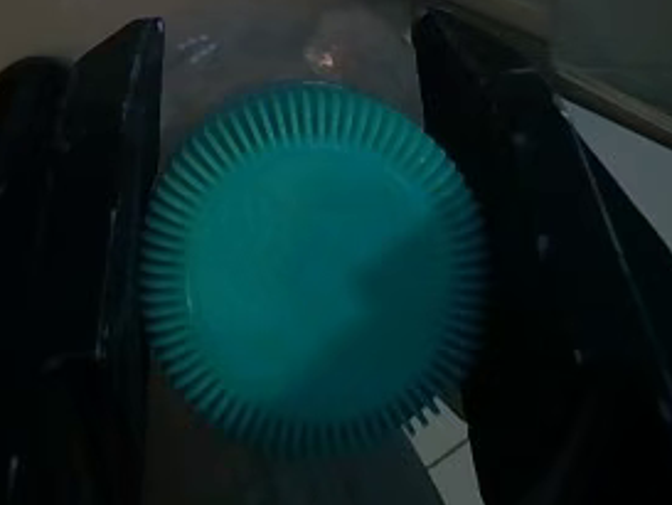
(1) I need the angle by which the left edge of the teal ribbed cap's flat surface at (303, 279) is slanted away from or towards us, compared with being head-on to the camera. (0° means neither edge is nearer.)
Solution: Towards us by 6 deg
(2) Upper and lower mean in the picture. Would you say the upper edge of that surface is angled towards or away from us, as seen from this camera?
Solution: Towards us
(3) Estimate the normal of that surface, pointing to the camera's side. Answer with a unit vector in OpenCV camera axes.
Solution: (0.13, 0.21, -0.97)
